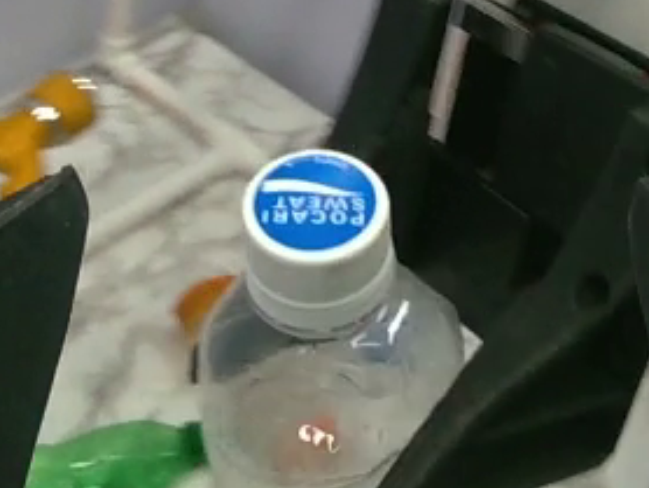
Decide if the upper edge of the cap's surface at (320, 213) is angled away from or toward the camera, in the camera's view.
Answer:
Away from the camera.
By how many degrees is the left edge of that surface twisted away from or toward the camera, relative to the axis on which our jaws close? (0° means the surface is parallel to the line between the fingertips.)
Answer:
Toward the camera by 2 degrees.
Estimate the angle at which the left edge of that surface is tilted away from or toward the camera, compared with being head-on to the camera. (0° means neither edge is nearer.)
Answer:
Away from the camera by 3 degrees.
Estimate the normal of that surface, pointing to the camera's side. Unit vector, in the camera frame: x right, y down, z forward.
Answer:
(-0.04, -0.53, -0.85)
